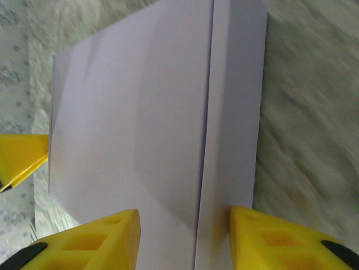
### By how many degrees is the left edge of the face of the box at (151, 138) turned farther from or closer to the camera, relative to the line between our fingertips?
Farther by 44°

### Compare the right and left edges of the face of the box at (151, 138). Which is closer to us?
Right

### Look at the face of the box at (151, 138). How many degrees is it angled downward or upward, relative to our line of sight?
Up by 1°

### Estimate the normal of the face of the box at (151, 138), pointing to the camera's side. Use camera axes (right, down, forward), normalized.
[-0.70, -0.02, -0.71]

